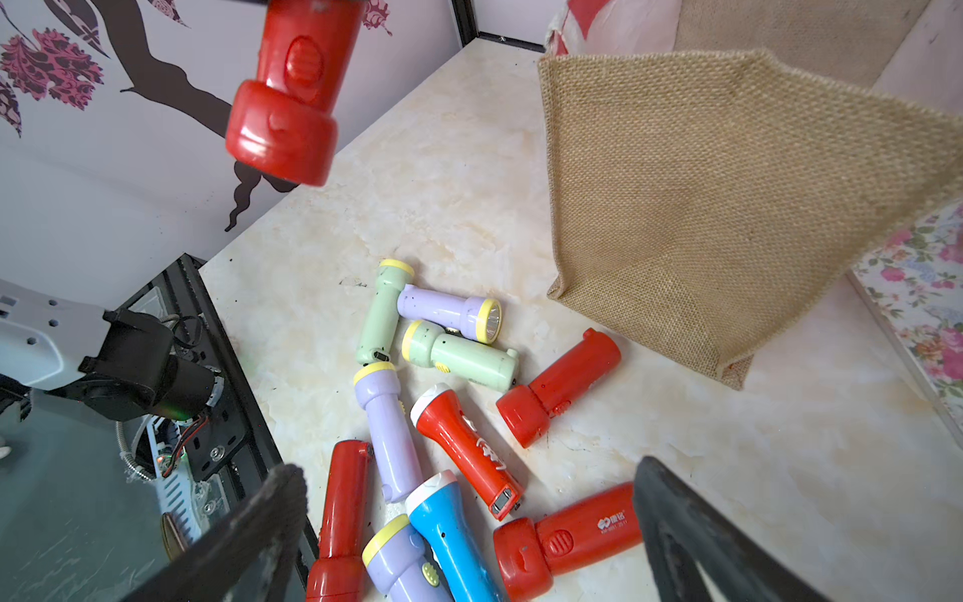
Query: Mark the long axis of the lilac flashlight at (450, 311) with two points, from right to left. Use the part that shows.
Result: (501, 325) and (398, 297)
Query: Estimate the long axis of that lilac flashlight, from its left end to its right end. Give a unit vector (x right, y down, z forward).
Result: x=0.87, y=0.20, z=-0.45
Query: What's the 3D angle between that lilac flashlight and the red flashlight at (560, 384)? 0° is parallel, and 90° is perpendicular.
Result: 60 deg
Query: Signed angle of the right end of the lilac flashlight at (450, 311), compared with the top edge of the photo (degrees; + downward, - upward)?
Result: 16
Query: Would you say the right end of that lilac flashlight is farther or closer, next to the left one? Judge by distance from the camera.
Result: closer
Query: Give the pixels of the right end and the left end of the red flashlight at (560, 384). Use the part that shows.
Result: (613, 341) and (509, 428)
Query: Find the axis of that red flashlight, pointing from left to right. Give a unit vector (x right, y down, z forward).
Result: x=0.81, y=-0.54, z=0.22
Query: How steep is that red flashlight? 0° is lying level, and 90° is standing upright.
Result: 6 deg
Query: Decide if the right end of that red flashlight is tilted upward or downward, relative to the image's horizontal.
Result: up
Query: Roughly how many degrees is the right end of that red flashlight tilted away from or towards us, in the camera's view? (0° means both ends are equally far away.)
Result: away by 16 deg
